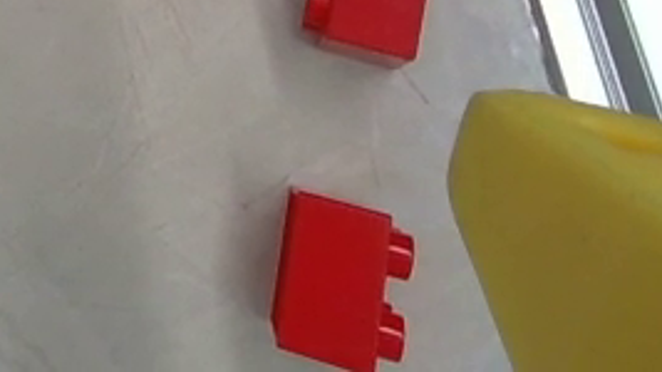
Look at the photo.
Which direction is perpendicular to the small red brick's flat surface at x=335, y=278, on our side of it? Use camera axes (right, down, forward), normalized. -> [0.10, 0.03, -0.99]
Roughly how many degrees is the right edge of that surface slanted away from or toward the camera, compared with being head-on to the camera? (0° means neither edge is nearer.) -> 5 degrees away.
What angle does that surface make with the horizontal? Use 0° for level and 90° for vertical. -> 1 degree.
